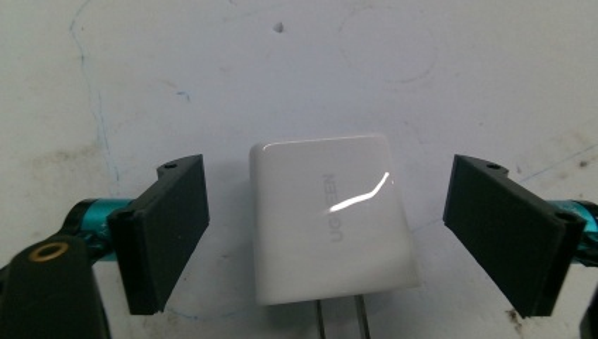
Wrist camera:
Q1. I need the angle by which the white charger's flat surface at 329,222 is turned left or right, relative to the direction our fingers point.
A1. Right by 3 degrees.

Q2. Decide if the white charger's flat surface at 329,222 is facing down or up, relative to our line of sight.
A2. Up.

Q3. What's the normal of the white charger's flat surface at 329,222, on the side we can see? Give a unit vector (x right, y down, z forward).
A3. x=0.03, y=-0.40, z=-0.92

